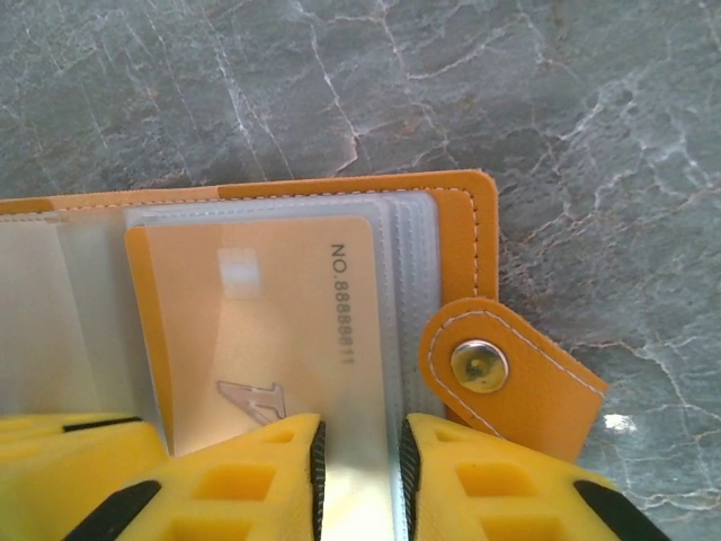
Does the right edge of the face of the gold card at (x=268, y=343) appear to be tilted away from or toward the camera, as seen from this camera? toward the camera
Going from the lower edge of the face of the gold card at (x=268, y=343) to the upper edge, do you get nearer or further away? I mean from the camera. nearer
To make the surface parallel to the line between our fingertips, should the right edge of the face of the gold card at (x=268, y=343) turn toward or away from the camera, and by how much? turn it away from the camera by 13°
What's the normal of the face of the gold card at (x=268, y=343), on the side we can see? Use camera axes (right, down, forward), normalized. [-0.23, 0.23, -0.94]
